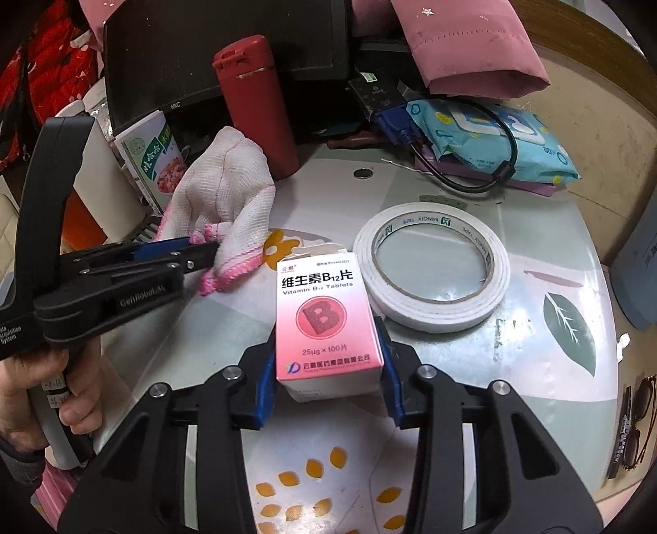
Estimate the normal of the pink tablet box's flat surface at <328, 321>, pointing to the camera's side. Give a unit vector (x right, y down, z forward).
x=-0.13, y=-0.67, z=-0.74
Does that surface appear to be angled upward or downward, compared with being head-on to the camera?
up
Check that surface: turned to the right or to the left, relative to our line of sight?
left
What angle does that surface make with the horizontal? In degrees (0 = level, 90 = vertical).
3 degrees
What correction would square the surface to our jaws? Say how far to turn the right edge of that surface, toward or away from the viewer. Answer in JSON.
{"turn": "away", "degrees": 7}
